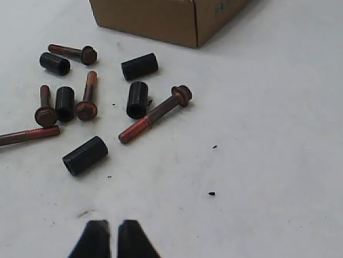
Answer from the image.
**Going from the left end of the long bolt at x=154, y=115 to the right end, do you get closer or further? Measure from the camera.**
Further

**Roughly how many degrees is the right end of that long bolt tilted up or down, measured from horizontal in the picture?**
37° up

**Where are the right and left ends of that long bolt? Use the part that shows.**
x=189, y=89 and x=120, y=141

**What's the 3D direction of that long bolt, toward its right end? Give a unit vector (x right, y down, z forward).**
[0.72, -0.57, 0.40]

